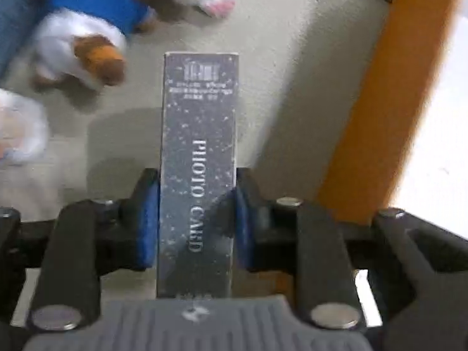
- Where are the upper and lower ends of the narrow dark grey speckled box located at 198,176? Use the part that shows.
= 202,53 and 193,298
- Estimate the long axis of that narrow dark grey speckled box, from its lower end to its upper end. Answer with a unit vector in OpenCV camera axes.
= [0.03, -1.00, -0.06]
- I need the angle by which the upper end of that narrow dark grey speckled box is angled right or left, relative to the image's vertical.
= 2 degrees right
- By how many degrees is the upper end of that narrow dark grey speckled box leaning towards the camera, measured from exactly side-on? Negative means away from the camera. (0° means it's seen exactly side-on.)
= 4
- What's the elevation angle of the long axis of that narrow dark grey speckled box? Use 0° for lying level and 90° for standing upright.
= 5 degrees
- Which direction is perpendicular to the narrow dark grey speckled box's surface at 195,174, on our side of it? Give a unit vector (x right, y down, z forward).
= [0.07, 0.06, -1.00]
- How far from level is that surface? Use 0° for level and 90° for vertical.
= 9 degrees
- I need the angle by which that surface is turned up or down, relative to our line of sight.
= 3 degrees down
